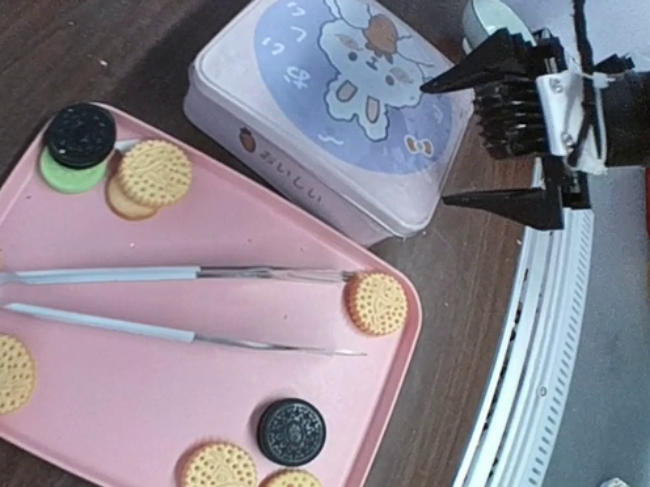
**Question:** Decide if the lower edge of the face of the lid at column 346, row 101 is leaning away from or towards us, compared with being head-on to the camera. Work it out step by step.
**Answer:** Normal (right, down, forward): (0.45, -0.25, -0.85)
Result: towards us

